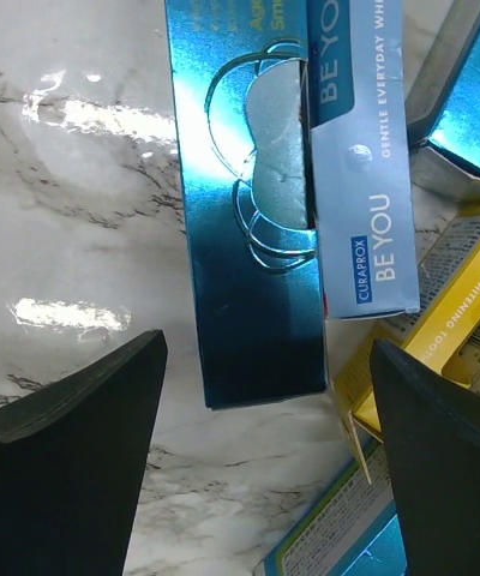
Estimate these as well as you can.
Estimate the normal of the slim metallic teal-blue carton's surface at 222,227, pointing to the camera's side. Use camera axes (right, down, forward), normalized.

x=0.06, y=0.17, z=-0.98

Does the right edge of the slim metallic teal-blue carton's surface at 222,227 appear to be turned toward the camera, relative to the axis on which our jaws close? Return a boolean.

False

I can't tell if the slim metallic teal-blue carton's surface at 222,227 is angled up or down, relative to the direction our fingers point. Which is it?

Up.

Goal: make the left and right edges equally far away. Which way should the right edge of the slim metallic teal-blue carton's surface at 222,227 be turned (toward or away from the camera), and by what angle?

Turn it 1° toward the camera.

